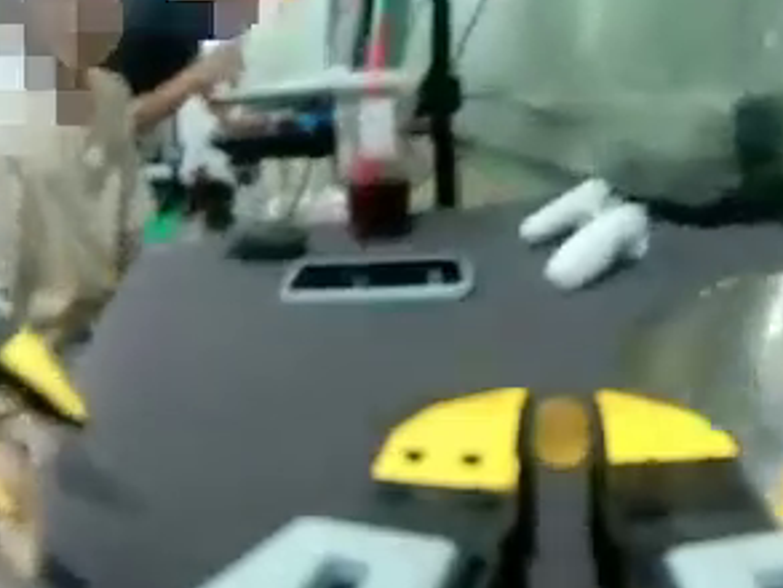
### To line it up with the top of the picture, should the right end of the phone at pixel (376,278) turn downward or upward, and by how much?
Turn it downward by 1°

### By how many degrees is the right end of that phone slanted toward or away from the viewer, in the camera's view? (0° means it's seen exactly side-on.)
Toward the viewer by 12°

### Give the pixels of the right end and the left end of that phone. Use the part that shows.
(472,275) and (280,279)

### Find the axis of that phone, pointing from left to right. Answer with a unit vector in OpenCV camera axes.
[0.98, -0.04, -0.18]

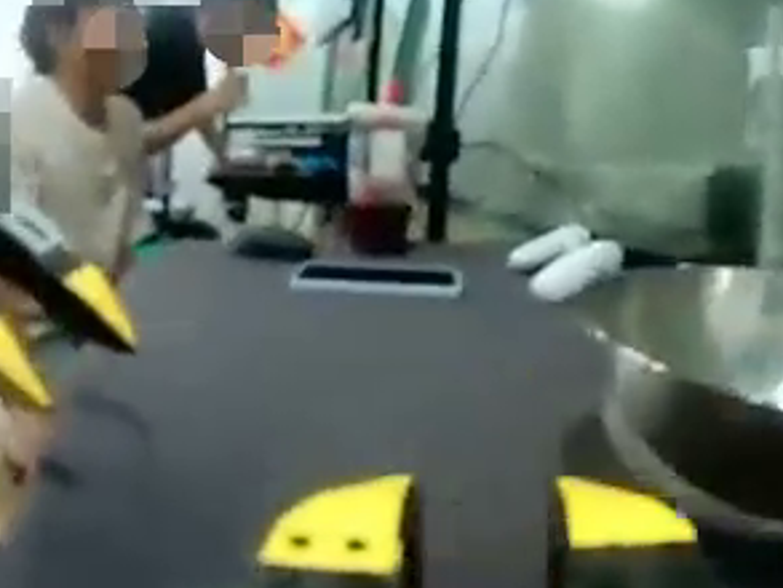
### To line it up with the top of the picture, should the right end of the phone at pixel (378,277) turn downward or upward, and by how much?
Turn it upward by 3°

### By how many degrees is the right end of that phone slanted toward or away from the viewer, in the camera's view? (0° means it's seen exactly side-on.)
Toward the viewer by 6°

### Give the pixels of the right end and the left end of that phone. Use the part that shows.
(463,281) and (292,272)

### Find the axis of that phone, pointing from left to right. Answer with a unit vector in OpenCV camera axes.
[1.00, 0.05, -0.07]

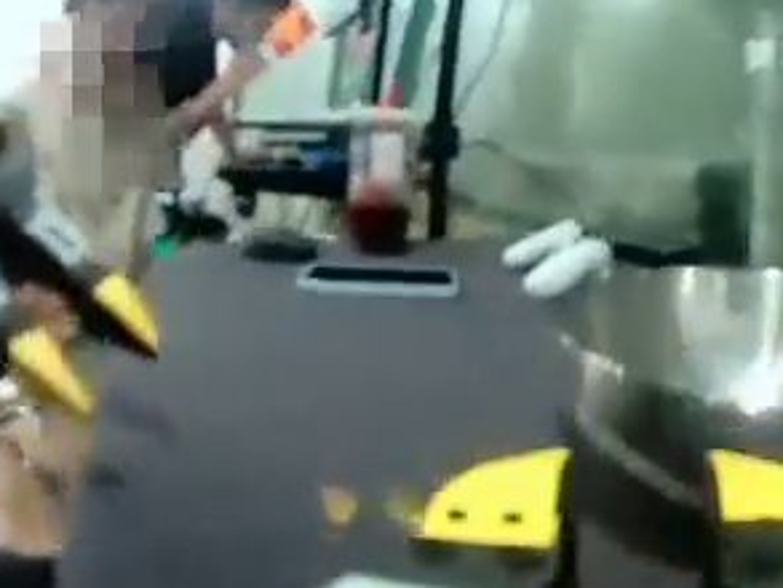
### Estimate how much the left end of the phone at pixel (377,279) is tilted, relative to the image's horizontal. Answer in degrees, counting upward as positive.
2

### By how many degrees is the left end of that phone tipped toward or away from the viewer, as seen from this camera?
Away from the viewer by 4°

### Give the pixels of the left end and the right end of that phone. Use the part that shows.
(297,275) and (458,282)

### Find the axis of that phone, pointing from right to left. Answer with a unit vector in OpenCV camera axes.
[-1.00, -0.02, 0.04]

